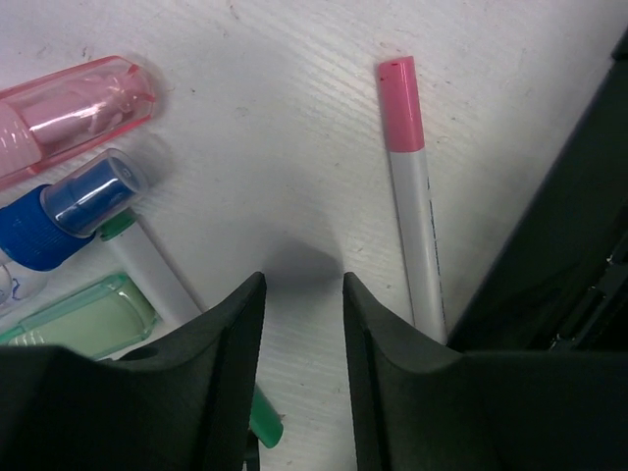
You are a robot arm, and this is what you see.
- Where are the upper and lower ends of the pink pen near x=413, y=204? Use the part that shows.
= x=393, y=59 and x=431, y=343
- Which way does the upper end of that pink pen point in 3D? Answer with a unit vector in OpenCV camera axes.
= x=-0.23, y=-0.89, z=-0.39
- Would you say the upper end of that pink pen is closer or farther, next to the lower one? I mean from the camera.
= Closer
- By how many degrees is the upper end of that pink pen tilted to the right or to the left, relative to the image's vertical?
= To the left by 8 degrees
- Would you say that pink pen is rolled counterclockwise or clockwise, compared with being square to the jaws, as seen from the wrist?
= Counterclockwise
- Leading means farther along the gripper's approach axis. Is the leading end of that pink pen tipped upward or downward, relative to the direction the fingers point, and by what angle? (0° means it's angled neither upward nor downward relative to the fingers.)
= Upward by 66 degrees
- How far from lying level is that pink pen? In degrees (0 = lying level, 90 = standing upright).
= 2 degrees
